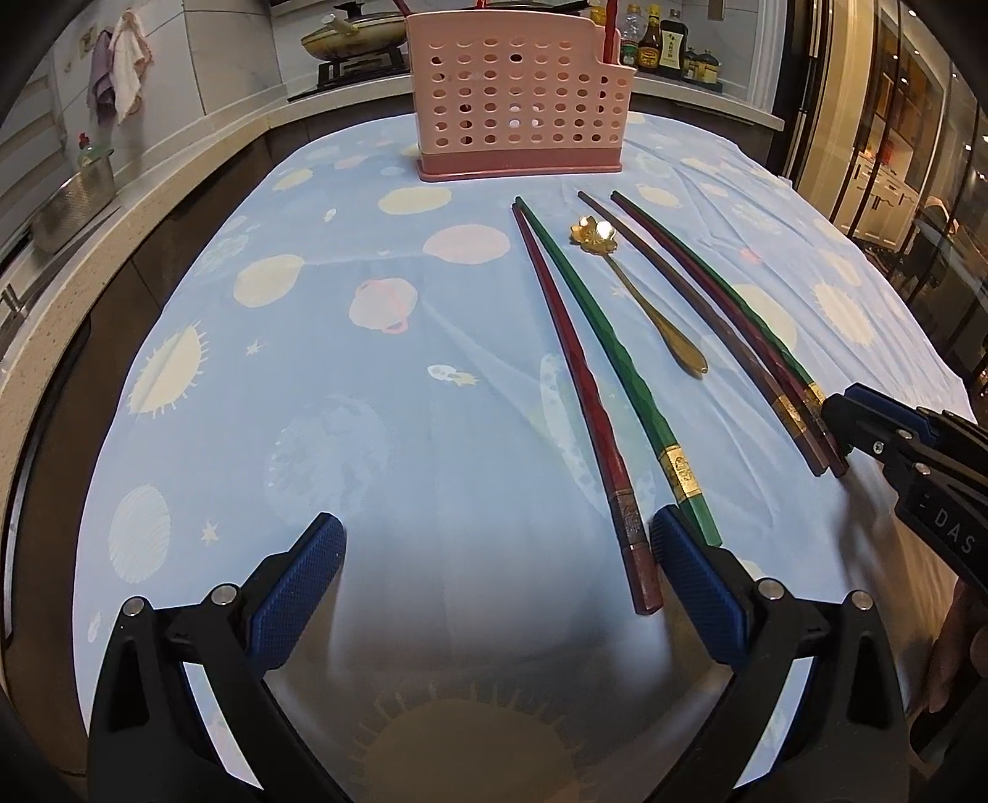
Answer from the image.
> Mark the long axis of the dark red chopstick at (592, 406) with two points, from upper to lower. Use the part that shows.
(514, 204) and (650, 613)
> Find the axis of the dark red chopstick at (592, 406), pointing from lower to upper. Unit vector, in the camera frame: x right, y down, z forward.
x=-0.13, y=-0.81, z=0.57
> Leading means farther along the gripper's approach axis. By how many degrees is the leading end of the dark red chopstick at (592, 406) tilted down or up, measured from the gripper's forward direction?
39 degrees up
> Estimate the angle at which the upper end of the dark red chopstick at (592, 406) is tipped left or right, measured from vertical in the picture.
18 degrees left
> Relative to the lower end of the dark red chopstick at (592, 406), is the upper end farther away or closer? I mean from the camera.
farther away
